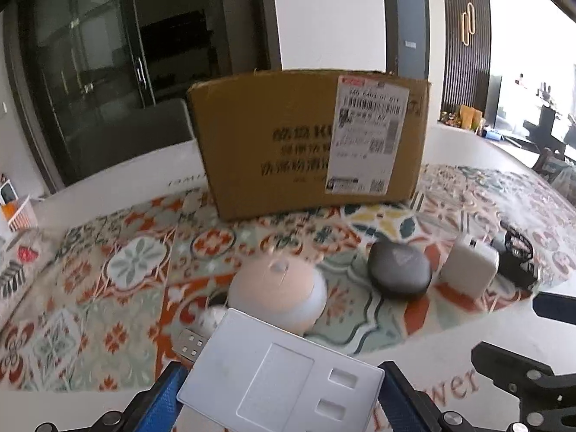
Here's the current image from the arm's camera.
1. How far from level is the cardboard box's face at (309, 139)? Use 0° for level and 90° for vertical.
90°.
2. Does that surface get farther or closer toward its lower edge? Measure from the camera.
Farther.
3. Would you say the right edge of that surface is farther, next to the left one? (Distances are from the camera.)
Yes.
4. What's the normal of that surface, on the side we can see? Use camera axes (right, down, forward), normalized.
[0.16, 0.55, -0.82]
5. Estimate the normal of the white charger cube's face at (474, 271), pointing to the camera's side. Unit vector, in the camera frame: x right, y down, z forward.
[-0.64, 0.41, -0.65]
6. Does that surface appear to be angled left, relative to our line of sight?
Yes.
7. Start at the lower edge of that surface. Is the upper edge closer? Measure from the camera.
Yes.
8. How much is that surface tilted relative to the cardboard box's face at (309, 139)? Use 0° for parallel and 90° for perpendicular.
49°.
